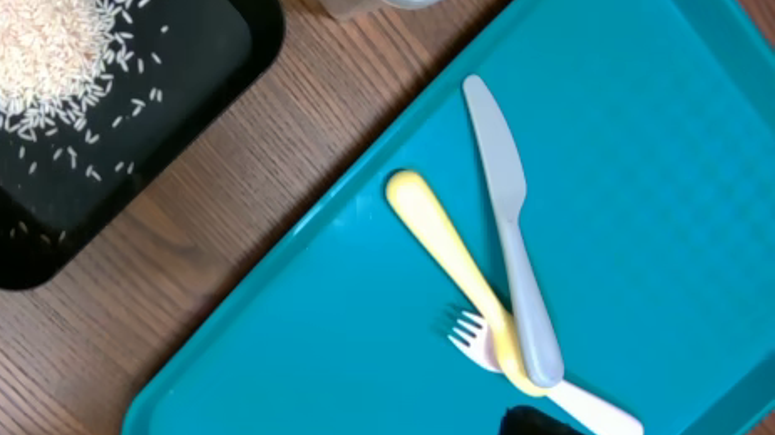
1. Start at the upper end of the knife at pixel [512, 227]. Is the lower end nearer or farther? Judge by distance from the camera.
Farther.
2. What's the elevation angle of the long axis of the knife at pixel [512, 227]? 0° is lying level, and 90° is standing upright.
4 degrees.
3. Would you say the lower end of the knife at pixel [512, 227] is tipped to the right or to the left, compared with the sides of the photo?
Right.
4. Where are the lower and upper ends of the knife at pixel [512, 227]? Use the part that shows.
[545, 387] and [479, 73]
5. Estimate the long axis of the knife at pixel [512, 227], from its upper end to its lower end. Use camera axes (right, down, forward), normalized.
x=0.23, y=0.95, z=0.20
